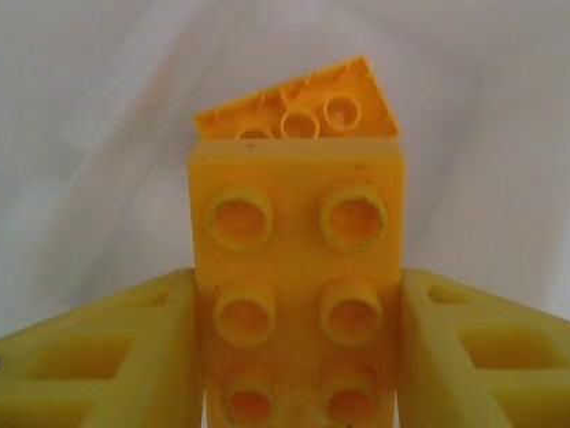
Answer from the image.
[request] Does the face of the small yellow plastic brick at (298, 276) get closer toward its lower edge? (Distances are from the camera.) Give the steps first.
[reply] Normal (right, down, forward): (-0.04, 0.38, -0.92)
Result: no
